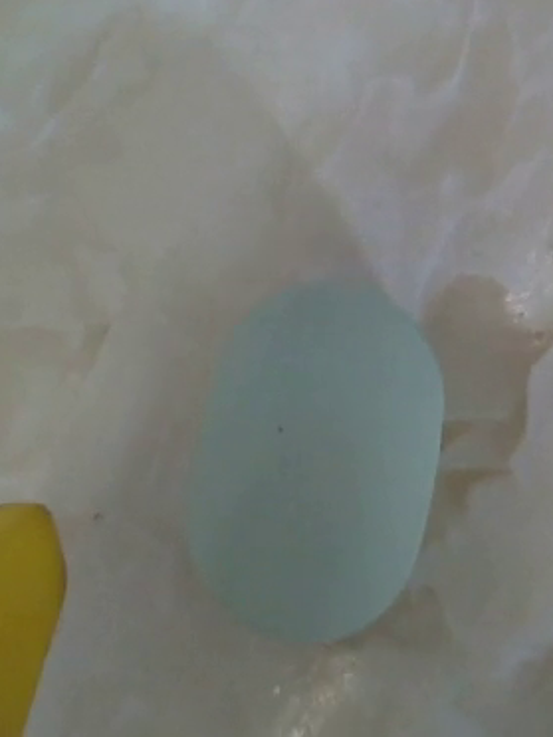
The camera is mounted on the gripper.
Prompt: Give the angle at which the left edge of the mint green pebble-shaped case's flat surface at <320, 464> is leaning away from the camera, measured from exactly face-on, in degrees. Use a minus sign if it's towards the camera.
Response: 6

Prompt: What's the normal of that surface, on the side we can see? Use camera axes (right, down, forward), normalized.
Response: x=-0.15, y=0.04, z=-0.99

